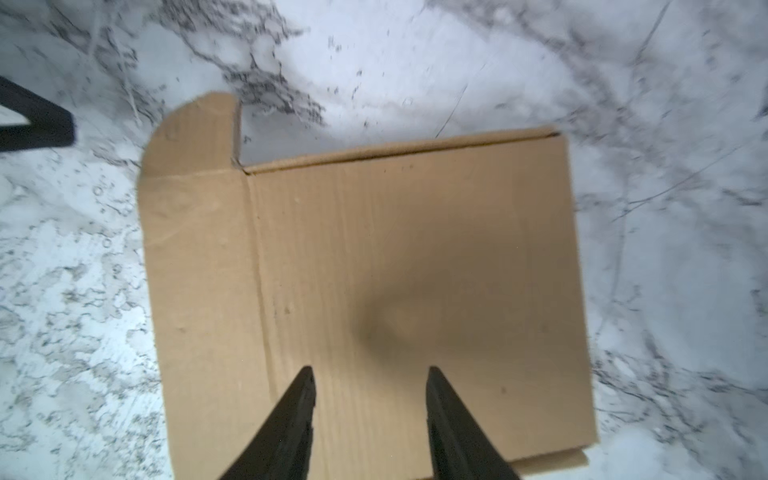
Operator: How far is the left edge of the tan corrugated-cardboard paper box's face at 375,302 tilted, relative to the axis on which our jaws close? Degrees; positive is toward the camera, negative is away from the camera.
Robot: 4
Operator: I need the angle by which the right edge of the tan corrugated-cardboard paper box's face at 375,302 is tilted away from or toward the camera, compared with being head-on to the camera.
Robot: Away by 4°
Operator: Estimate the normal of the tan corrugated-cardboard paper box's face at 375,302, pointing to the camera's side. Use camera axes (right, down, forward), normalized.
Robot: [0.10, 0.03, -0.99]
